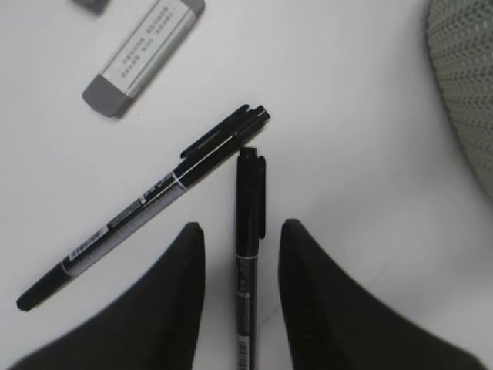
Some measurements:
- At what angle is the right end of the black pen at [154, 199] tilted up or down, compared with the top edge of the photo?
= 40° up
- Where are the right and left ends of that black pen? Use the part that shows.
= [263, 107] and [21, 310]
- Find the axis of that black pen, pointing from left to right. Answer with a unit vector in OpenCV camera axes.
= x=0.77, y=-0.64, z=-0.05
